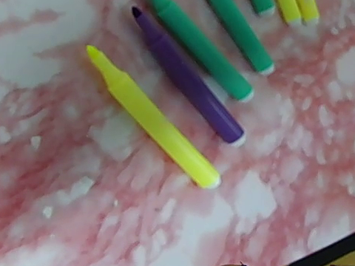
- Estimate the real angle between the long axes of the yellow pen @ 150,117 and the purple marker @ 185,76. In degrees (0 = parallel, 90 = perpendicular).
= 3°
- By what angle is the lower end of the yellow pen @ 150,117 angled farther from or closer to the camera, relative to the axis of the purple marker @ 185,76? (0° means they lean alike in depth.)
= 2° farther
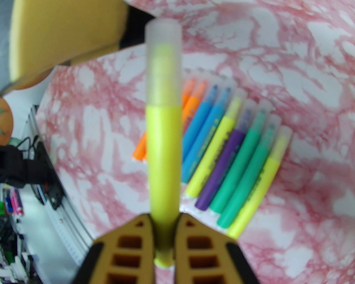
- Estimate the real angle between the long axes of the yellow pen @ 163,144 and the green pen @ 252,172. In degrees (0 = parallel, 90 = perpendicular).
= 28°
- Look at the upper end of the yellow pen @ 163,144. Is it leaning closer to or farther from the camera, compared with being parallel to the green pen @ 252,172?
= closer
